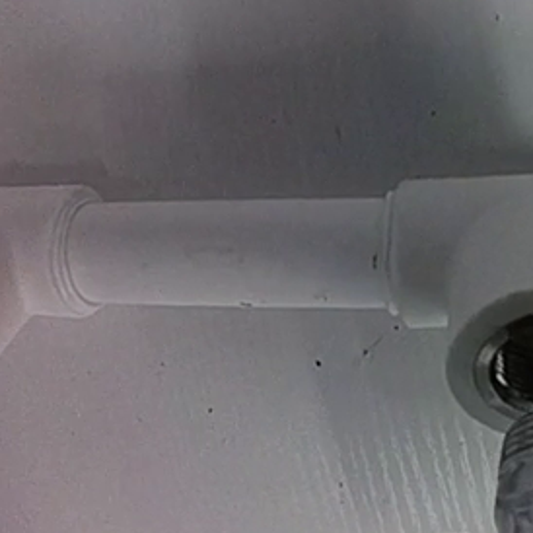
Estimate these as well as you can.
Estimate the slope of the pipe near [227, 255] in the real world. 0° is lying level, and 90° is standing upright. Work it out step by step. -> Ends: left [66, 256]; right [387, 254]
Axis, right to left (right, down, forward): [-0.94, 0.01, 0.34]
Up: [-0.33, 0.17, -0.93]
Result: 0°
